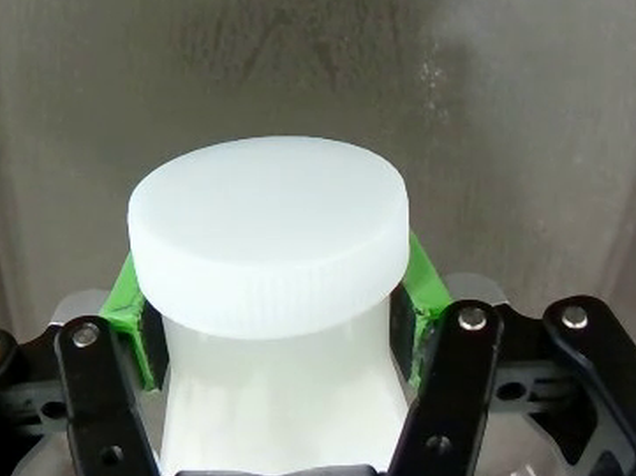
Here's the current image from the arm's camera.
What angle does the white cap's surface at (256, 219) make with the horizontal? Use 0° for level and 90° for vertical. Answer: 86 degrees
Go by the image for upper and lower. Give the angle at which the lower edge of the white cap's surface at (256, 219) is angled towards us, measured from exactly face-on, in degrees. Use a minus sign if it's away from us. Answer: 53
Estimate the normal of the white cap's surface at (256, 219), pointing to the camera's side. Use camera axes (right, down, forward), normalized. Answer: x=-0.04, y=-0.78, z=-0.63
